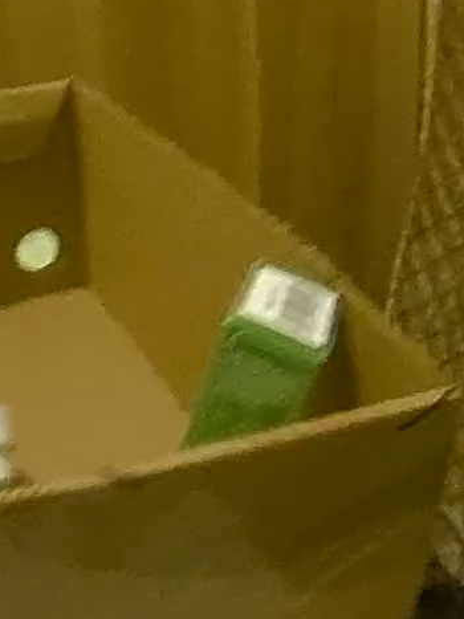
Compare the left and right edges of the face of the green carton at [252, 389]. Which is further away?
Left.

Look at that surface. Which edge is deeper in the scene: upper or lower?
Lower.

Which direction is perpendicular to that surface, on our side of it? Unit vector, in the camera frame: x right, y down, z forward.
x=-0.18, y=0.22, z=-0.96

